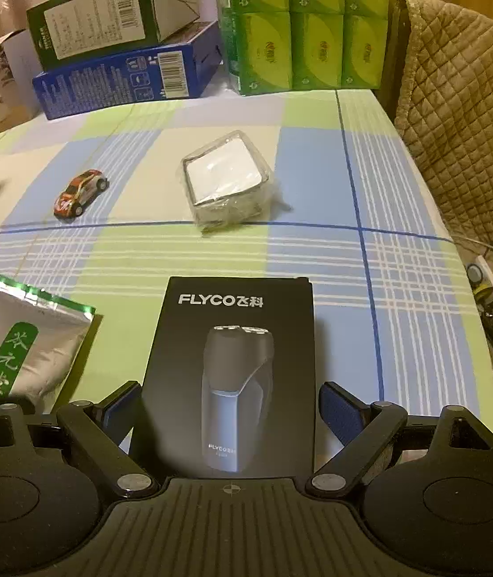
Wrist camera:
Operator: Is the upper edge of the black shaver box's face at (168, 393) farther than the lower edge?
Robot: yes
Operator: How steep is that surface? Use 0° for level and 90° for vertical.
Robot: 3°
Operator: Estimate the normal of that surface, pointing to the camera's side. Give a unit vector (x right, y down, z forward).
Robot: x=-0.05, y=-0.61, z=-0.79
